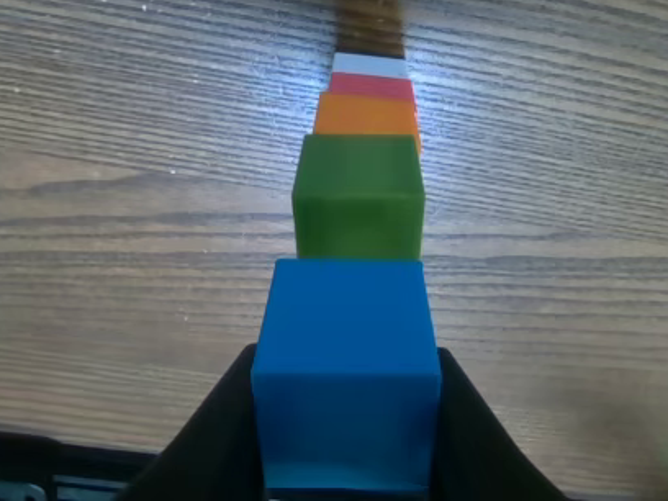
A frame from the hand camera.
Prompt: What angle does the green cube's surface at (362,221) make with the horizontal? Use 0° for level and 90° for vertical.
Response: 11°.

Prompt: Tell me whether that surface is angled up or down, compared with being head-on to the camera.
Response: Down.

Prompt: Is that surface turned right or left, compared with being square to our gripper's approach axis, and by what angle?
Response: 2° left.

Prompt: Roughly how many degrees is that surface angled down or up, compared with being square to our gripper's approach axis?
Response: 13° up.

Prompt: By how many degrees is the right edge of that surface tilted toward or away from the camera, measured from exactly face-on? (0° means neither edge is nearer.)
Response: 4° toward.

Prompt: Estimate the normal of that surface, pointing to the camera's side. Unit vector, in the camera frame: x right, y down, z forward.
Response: [-0.12, 0.44, -0.89]

